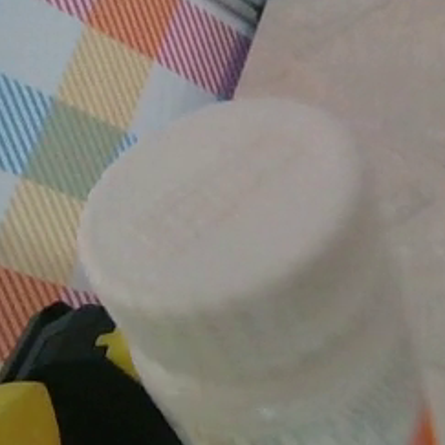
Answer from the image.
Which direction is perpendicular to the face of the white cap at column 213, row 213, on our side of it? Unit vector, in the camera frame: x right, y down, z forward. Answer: [-0.28, -0.67, -0.68]
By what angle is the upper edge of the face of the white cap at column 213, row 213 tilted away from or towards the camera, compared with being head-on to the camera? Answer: 45 deg away from the camera
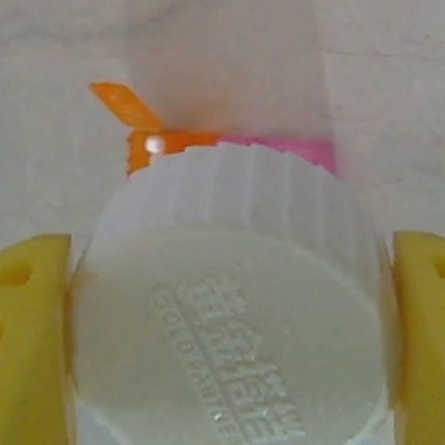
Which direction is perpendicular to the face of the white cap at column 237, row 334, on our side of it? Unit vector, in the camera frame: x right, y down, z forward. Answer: [-0.09, 0.54, -0.84]
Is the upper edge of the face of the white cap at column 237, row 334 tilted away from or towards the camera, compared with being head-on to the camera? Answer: Towards the camera
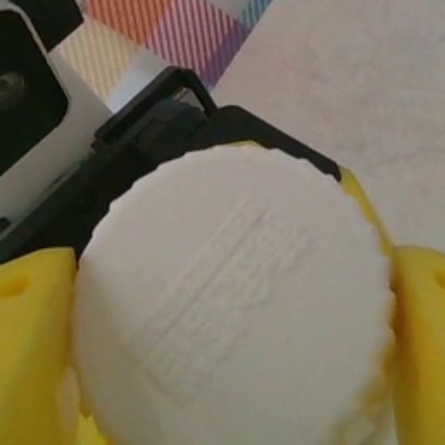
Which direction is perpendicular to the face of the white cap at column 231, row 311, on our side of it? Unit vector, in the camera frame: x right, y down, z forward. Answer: [-0.21, -0.34, -0.92]
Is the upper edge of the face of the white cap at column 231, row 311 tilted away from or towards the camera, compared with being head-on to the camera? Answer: Away from the camera
